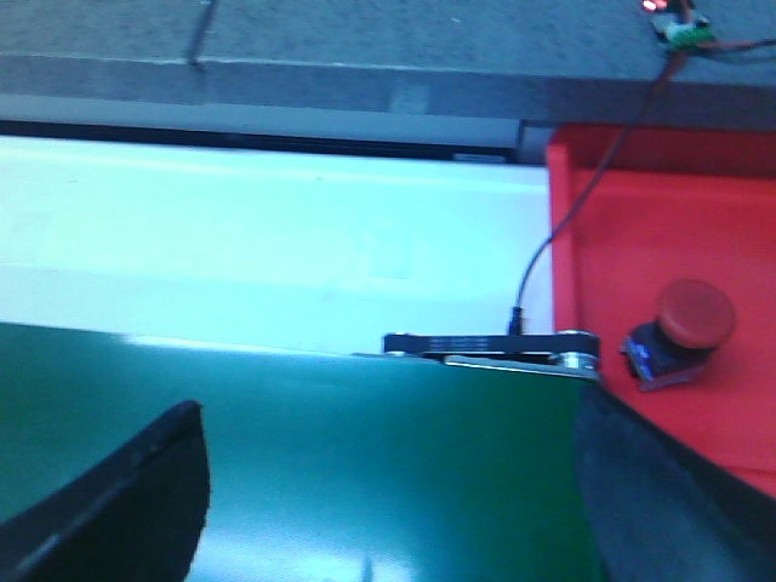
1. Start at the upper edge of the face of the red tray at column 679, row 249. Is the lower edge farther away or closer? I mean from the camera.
Closer.
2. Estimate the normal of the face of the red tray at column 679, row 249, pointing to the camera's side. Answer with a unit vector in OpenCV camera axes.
(-0.05, -0.46, -0.89)
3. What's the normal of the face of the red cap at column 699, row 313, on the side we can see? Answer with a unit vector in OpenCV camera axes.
(-0.05, -0.44, -0.90)
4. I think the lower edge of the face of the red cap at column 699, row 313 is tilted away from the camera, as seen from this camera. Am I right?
No.
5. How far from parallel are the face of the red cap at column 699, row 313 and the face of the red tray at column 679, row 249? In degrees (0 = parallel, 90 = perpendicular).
1°.
